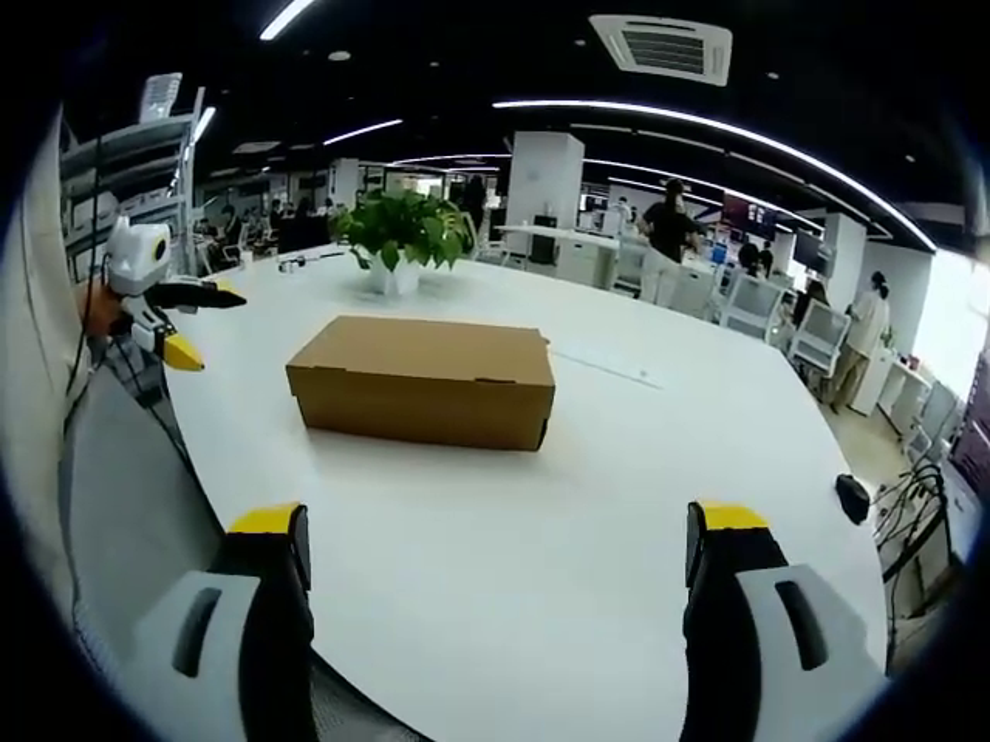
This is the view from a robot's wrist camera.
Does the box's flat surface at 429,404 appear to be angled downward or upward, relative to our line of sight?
down
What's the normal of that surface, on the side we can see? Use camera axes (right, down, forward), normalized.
(-0.01, 0.52, -0.85)
